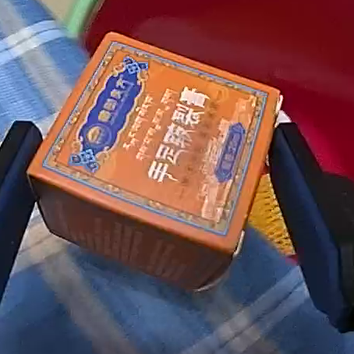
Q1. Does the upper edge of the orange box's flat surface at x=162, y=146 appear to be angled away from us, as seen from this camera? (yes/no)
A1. Yes

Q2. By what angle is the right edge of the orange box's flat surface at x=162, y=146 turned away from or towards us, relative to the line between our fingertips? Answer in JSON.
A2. {"direction": "away", "degrees": 2}

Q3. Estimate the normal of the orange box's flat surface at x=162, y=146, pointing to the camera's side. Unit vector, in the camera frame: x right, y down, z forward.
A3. (0.09, -0.38, -0.92)

